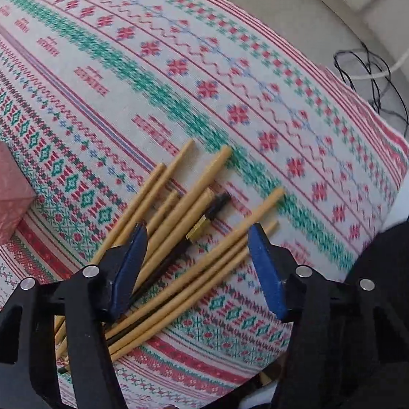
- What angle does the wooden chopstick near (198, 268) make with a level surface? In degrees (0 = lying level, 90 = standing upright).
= 2 degrees.
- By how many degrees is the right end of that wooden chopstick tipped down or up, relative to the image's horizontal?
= 40 degrees up.
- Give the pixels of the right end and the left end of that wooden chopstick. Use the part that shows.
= (283, 188) and (105, 336)
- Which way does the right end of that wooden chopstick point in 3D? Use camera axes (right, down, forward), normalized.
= x=0.74, y=-0.68, z=-0.01
